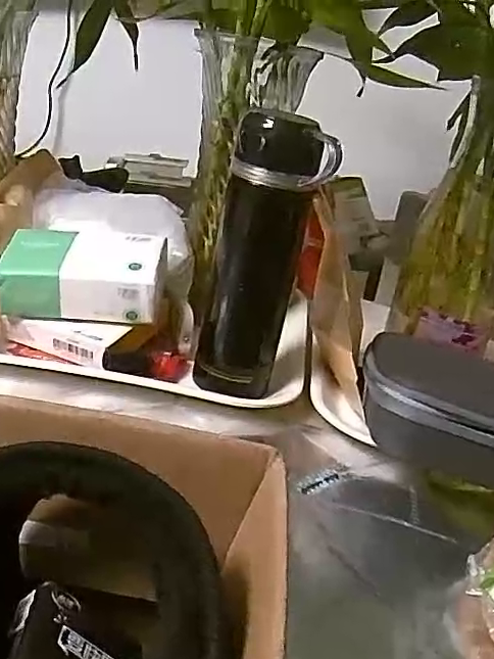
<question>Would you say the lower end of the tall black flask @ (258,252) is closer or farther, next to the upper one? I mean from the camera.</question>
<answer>farther</answer>
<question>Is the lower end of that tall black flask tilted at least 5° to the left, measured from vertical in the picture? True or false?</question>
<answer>true</answer>
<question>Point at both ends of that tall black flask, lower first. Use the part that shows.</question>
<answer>(223,394) and (290,113)</answer>
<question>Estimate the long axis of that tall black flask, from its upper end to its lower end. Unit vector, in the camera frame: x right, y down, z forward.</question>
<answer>[-0.22, 0.87, 0.43]</answer>
